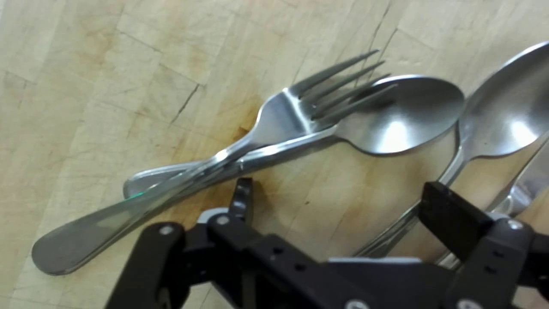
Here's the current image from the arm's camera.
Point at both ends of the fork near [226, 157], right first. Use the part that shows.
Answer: [385, 66] and [36, 265]
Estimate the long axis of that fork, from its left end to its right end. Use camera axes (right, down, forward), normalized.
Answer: [0.87, -0.49, -0.09]
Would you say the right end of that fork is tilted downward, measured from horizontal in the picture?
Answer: No
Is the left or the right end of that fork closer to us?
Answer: Right
